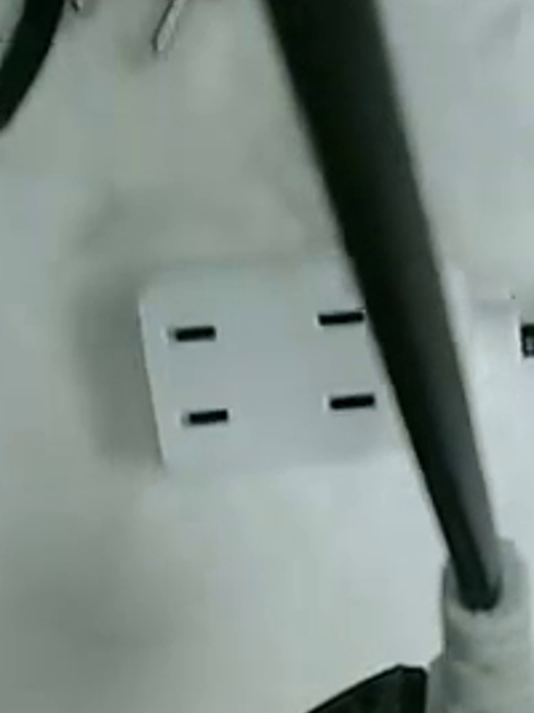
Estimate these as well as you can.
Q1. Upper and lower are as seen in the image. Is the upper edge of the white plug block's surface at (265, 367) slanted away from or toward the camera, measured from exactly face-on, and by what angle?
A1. Toward by 2°.

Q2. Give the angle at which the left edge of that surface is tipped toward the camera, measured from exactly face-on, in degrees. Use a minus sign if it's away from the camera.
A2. -10

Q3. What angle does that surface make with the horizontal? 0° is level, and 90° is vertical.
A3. 4°.

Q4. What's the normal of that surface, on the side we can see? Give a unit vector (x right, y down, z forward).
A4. (-0.17, 0.02, -0.99)

